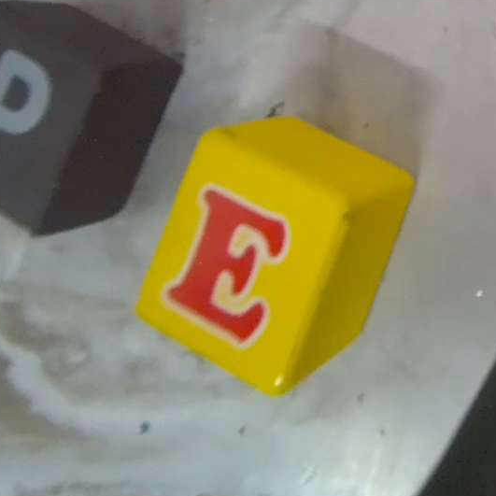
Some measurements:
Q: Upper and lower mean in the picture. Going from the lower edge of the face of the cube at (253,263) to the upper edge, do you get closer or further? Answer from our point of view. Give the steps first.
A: Normal (right, down, forward): (-0.64, 0.20, -0.74)
Result: closer
